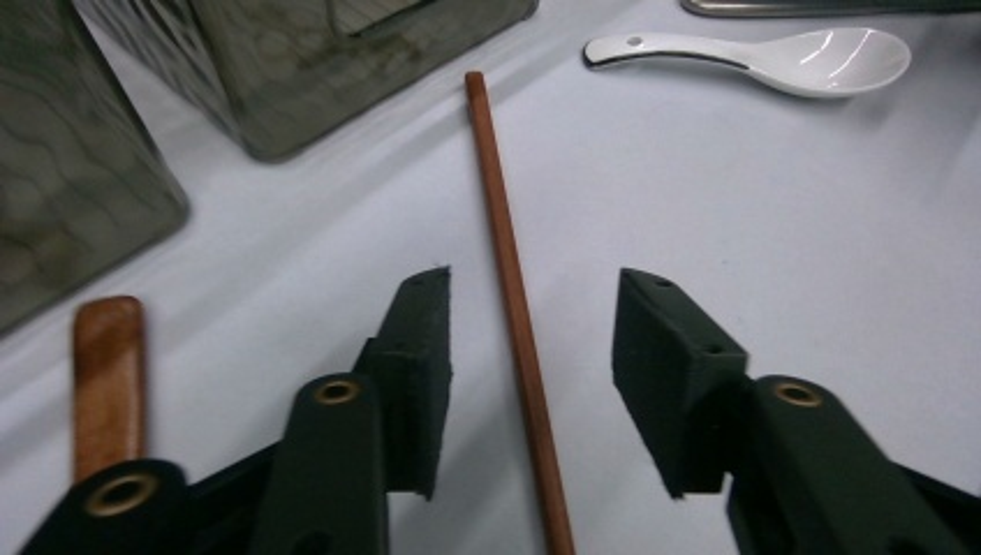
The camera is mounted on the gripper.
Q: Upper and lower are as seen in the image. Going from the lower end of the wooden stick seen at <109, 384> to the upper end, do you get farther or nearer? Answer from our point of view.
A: Farther
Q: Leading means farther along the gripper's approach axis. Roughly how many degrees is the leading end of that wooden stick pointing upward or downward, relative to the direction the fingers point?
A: Up by 46°
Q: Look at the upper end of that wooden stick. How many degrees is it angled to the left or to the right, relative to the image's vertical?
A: Left by 1°
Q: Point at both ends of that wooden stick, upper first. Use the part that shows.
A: <106, 297> and <111, 474>
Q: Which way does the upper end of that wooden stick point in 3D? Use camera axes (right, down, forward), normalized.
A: (-0.35, -0.84, 0.42)
